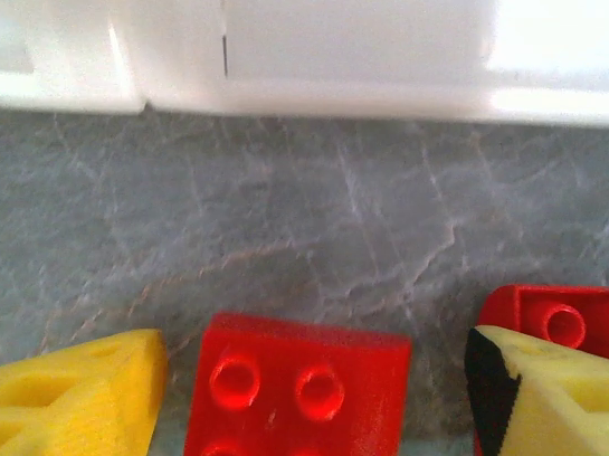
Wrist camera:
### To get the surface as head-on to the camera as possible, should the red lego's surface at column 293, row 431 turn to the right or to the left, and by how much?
Turn it left by 7 degrees

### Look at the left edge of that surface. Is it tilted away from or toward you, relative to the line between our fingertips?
Toward

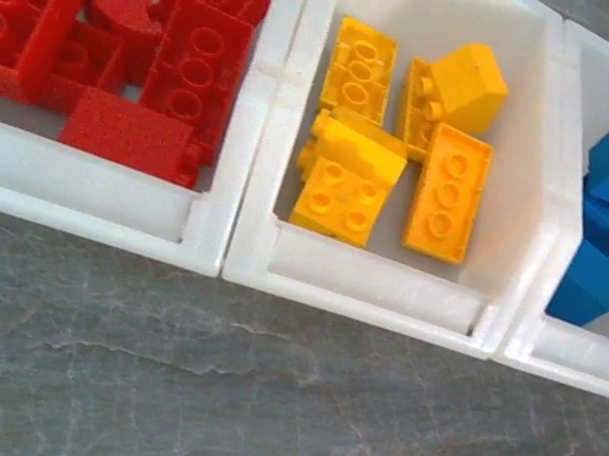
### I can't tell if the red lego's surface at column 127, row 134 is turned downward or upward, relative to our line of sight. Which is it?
Up

